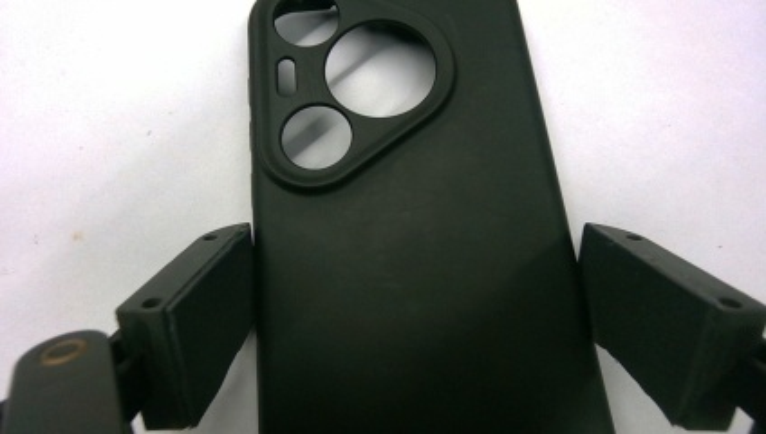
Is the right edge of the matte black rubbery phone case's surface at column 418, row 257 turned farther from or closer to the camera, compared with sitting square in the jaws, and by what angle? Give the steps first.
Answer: Normal (right, down, forward): (0.00, -0.21, -0.98)
Line between the fingertips: (1.00, 0.00, 0.00)
Result: 0 degrees.
